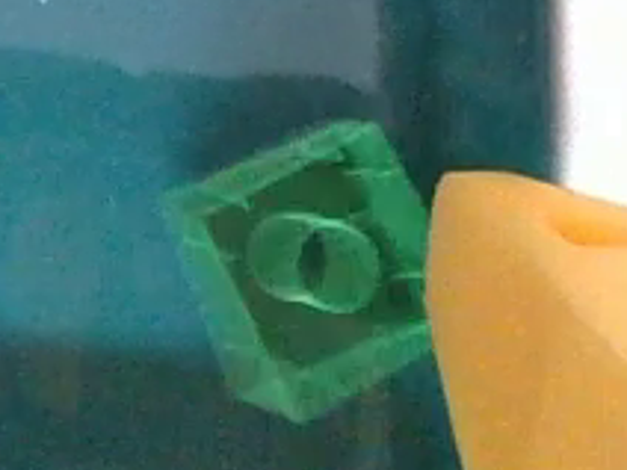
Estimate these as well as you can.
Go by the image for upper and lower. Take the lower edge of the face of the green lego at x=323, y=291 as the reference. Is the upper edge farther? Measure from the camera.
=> Yes
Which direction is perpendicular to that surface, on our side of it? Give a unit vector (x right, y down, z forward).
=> x=0.10, y=-0.29, z=-0.95
